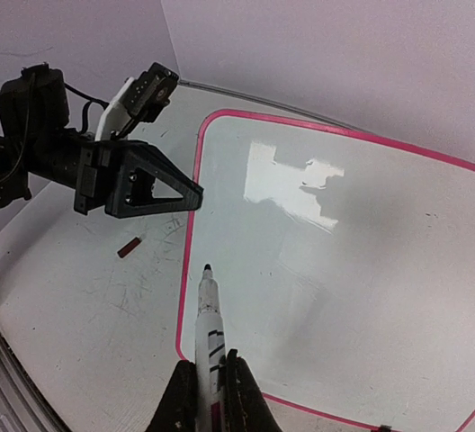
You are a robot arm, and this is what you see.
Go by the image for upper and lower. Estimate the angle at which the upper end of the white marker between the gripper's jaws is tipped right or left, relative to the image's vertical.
Left by 2 deg
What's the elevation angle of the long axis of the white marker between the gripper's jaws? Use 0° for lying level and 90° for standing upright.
23 deg
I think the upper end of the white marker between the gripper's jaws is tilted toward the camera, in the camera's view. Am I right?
No
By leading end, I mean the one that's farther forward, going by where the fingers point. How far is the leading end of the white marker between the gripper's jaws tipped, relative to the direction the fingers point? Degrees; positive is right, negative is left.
-1
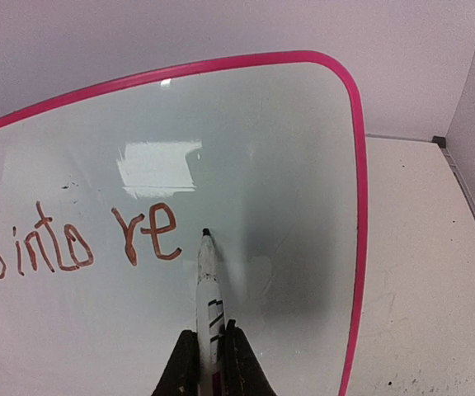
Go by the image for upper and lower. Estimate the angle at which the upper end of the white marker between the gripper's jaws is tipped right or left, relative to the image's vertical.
Left by 2 deg
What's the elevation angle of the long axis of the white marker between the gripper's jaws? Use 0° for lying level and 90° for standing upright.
27 deg
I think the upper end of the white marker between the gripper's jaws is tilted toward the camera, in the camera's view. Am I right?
No
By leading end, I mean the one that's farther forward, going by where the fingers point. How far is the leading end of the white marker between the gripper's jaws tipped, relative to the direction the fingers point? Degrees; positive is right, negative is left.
-1
